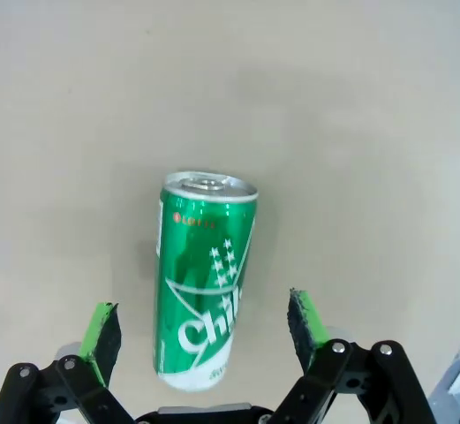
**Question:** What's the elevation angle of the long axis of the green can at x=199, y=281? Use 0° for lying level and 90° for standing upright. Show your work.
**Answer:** Ends: lower x=190, y=391; upper x=208, y=172
Axis, upper to lower (right, down, forward): [-0.11, 0.95, 0.31]
Up: [0.04, 0.30, -0.95]
Result: 1°

